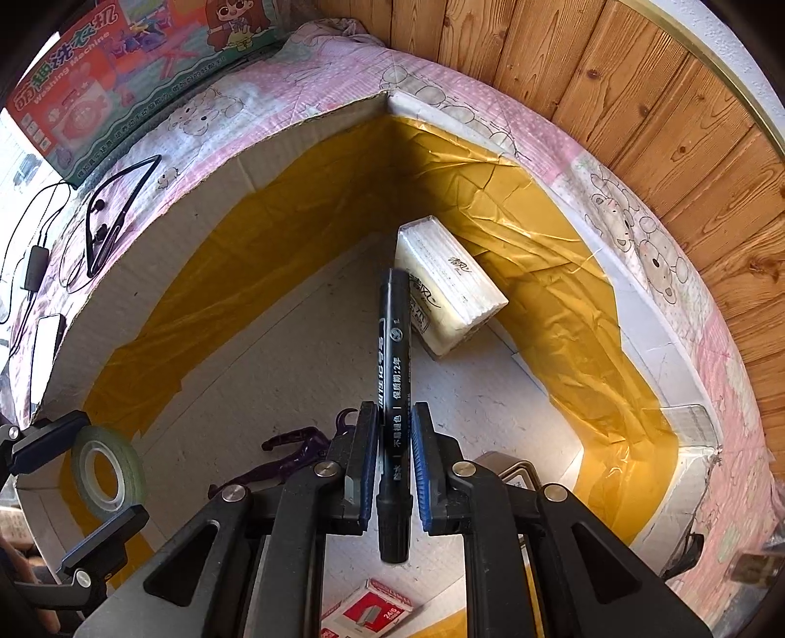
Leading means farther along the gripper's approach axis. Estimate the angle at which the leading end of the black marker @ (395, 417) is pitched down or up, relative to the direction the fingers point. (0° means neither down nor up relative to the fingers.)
Up by 61°.
